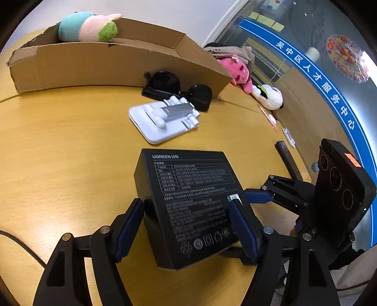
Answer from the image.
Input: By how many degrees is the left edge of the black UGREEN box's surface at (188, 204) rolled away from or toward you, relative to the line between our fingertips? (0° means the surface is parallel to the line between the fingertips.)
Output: Toward me by 25°
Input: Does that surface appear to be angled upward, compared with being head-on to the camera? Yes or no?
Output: Yes
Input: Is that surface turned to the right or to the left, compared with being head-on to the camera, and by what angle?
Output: To the right by 28°
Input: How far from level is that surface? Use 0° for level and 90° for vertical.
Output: 4°
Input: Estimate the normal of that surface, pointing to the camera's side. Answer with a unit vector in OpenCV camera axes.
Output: (0.44, -0.58, -0.69)
